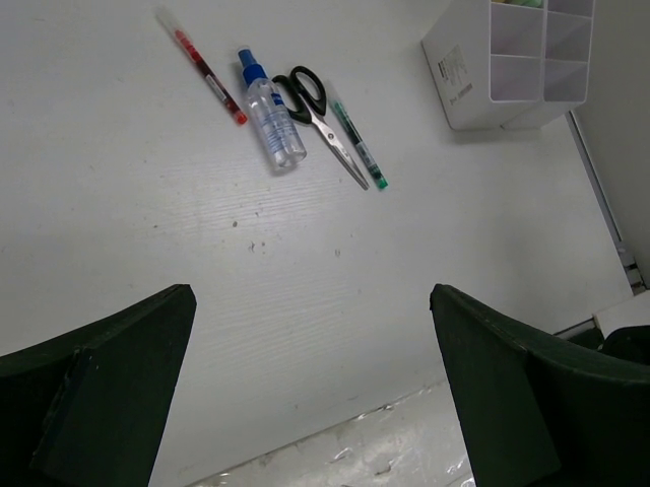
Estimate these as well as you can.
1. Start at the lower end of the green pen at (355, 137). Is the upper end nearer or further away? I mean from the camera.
Further away.
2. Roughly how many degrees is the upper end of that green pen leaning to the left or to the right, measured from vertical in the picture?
Left by 29 degrees.
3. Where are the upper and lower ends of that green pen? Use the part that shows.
(325, 84) and (384, 188)
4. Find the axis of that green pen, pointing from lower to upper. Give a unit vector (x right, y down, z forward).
[-0.48, -0.88, 0.08]
